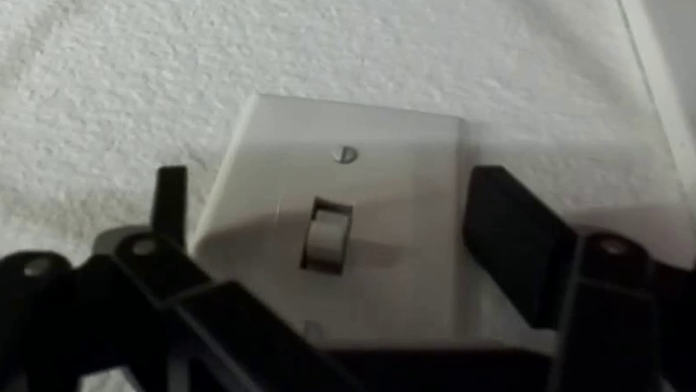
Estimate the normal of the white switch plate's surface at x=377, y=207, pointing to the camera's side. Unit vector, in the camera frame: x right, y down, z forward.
x=0.05, y=-0.70, z=-0.71
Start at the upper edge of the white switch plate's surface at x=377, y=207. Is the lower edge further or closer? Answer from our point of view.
Closer.
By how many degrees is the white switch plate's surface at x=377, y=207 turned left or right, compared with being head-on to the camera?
Right by 7 deg.
